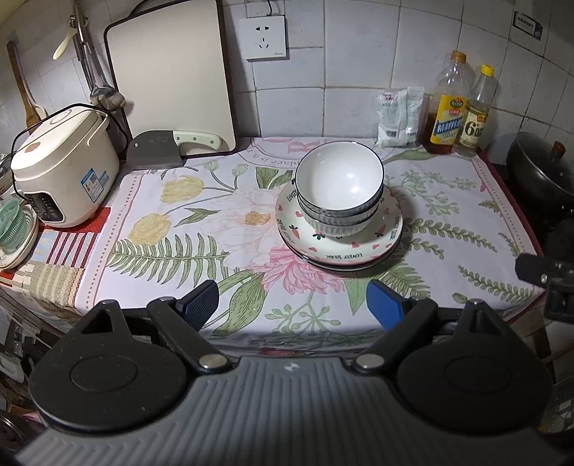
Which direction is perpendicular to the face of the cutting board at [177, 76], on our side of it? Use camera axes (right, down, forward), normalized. [-0.02, 0.70, -0.71]
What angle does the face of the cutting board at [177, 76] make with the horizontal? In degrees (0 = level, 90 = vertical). 81°.
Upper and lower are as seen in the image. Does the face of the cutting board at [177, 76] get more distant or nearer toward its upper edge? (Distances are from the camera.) Nearer.
